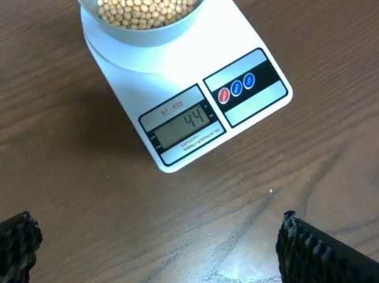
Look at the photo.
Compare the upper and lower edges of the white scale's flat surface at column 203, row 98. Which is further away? Upper.
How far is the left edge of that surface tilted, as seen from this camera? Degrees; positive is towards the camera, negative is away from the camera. 10
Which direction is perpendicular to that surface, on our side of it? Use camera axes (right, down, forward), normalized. (0.12, -0.08, -0.99)
